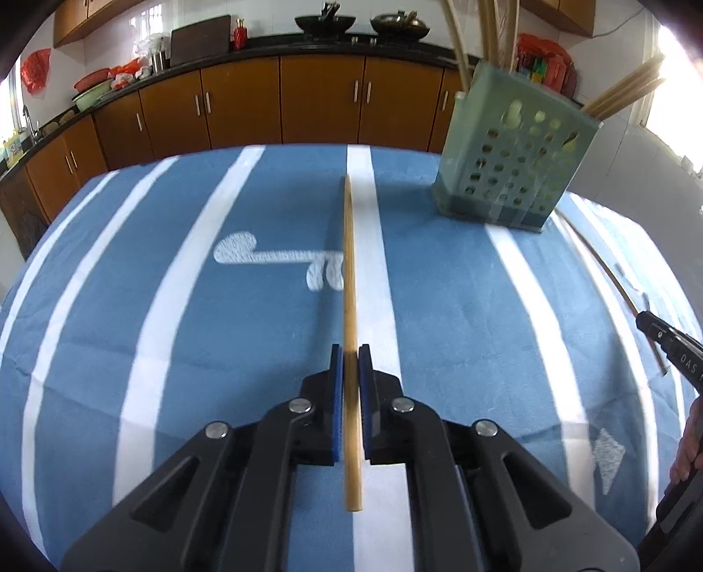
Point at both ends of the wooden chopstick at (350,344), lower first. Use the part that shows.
(355,511) and (347,174)
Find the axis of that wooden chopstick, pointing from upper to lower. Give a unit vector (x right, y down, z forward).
(0.02, 0.77, -0.64)
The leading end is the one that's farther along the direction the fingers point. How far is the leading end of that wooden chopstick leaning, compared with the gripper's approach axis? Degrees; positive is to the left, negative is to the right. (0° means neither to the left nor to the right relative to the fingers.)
1
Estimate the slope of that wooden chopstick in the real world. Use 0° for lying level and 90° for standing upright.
1 degree
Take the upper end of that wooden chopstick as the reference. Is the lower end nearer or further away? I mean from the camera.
nearer
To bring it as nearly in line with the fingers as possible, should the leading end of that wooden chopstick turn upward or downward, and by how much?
turn it down by 35 degrees
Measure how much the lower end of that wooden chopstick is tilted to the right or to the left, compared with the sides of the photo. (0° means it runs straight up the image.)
right by 1 degree
